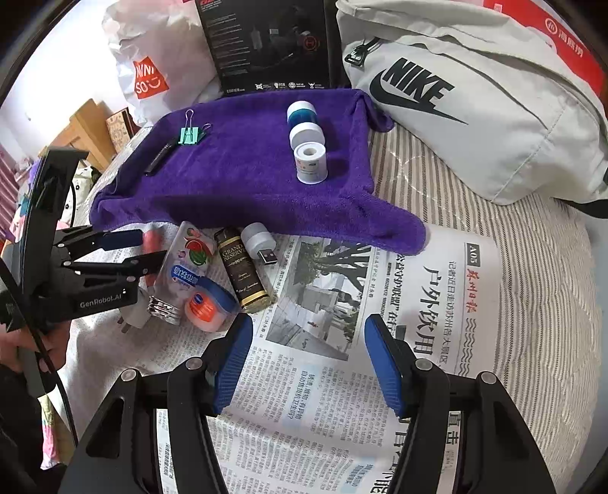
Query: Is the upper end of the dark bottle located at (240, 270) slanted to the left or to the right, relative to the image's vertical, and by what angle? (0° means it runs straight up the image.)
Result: Left by 22 degrees.
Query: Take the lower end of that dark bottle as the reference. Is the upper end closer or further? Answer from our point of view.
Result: Further.
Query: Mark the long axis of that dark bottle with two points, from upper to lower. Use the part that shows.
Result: (224, 228) and (258, 311)
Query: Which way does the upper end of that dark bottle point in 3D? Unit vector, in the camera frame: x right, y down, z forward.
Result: [-0.46, -0.75, 0.47]
